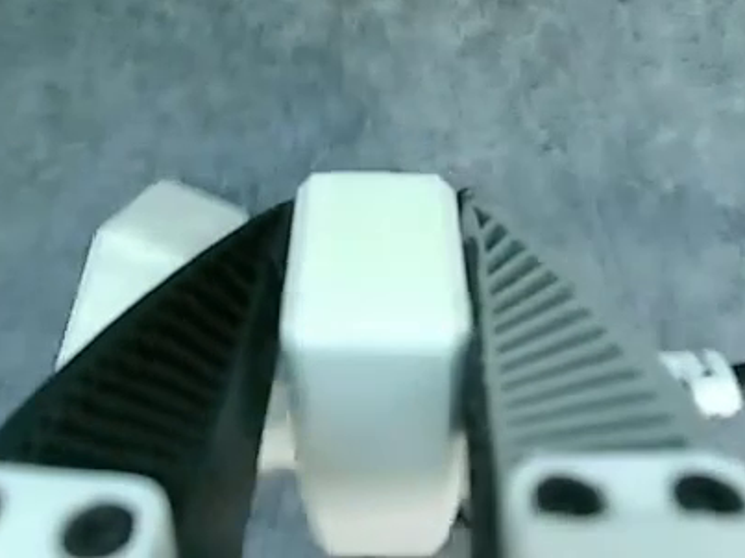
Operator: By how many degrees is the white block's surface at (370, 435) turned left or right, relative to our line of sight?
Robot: Left by 5 degrees
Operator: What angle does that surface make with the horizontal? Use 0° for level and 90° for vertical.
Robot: 23 degrees
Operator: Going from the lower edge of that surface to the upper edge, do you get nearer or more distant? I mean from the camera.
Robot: Nearer
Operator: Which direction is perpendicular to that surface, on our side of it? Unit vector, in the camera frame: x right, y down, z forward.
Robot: x=-0.05, y=0.72, z=-0.69
